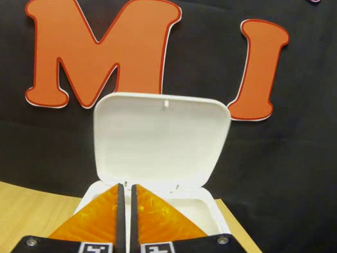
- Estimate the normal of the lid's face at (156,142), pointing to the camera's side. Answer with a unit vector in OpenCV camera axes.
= (0.11, 0.45, -0.89)
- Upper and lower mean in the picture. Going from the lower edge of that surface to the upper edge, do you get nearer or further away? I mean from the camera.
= nearer
